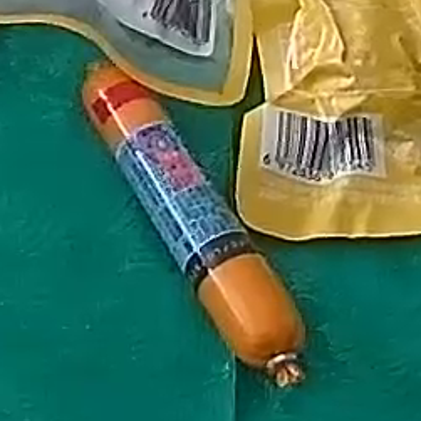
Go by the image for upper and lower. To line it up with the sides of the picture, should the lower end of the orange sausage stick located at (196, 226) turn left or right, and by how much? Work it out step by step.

Ends: lower (297, 384); upper (96, 66)
Result: turn it 32 degrees left

